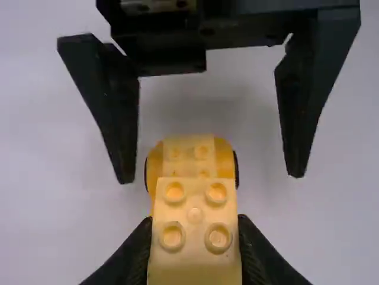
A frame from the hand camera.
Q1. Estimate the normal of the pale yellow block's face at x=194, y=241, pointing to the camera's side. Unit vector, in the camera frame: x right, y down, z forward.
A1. [-0.05, -0.51, -0.86]

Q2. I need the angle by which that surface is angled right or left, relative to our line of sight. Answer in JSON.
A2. {"direction": "left", "degrees": 2}

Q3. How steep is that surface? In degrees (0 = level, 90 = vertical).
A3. 2 deg

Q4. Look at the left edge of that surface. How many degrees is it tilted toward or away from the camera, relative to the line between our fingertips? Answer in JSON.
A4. {"direction": "away", "degrees": 1}

